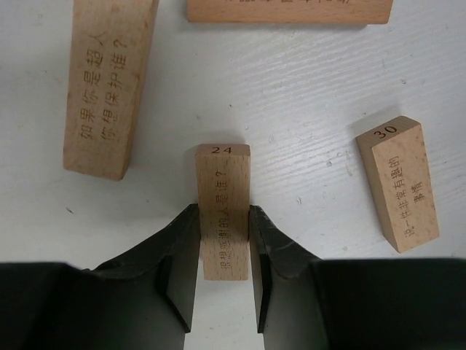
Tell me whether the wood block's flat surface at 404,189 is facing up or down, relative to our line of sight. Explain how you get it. Normal (right, down, forward): [0.09, 0.45, -0.89]
Result: Down
